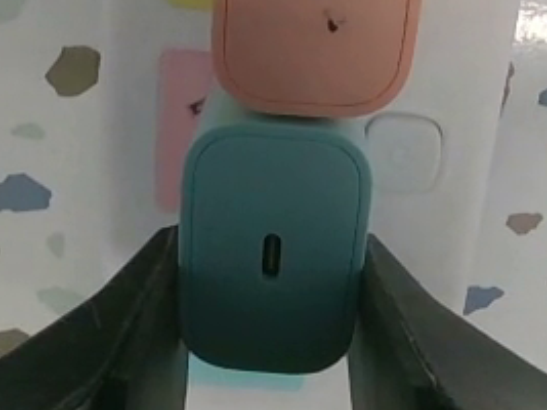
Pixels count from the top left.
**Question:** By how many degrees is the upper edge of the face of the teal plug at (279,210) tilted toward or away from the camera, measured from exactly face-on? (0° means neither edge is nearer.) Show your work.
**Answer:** Normal (right, down, forward): [-0.06, 0.48, -0.87]
Result: Toward by 29°.

